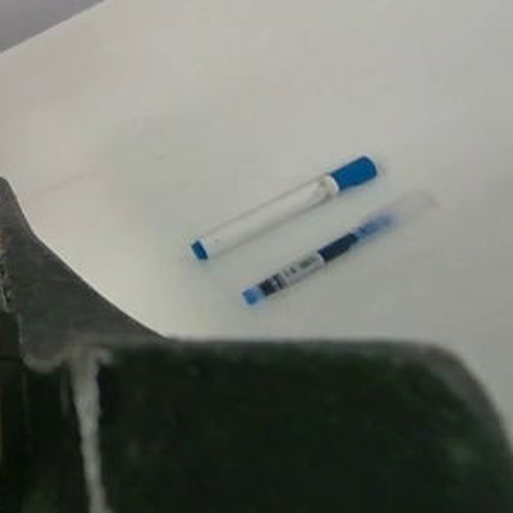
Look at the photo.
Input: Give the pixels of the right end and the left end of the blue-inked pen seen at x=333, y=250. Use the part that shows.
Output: x=428, y=195 and x=246, y=301
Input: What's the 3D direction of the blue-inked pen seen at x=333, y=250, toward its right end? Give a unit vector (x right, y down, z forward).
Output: [0.79, -0.50, 0.34]
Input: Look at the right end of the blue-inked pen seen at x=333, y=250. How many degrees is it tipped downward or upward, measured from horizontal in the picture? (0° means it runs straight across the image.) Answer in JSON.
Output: {"direction": "up", "degrees": 30}
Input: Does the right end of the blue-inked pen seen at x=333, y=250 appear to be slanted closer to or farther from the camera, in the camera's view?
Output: farther
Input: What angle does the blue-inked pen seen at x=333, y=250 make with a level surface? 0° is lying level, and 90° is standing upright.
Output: 2°
